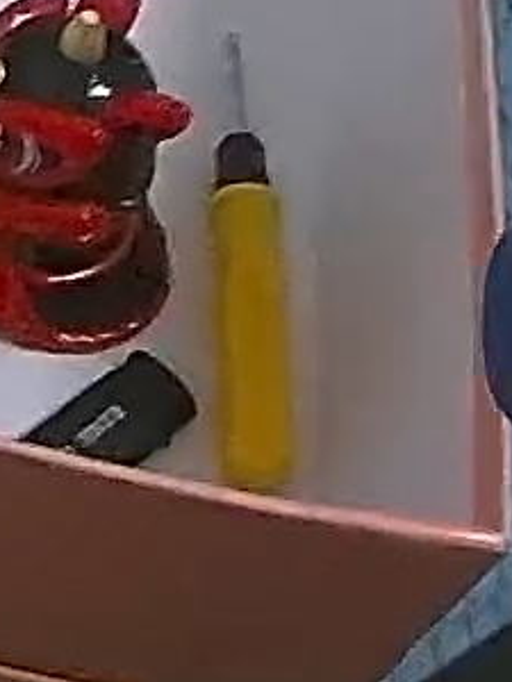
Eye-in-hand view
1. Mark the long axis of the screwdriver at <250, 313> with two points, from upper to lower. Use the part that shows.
<240, 130> and <259, 495>
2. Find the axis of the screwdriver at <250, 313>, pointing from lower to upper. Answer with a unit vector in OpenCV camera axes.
(-0.05, -0.85, 0.53)
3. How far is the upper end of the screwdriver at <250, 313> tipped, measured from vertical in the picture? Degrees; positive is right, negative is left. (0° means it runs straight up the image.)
-3
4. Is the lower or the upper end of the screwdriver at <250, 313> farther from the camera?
upper
